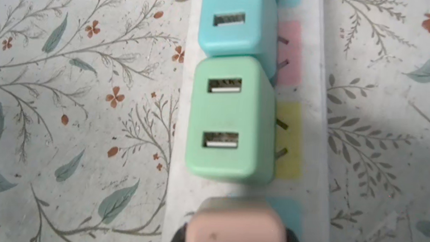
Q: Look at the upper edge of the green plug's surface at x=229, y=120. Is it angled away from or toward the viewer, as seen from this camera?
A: away
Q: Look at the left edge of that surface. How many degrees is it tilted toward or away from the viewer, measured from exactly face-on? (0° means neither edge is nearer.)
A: away by 16 degrees
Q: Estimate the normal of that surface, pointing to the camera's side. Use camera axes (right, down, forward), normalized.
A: (-0.31, -0.21, -0.93)
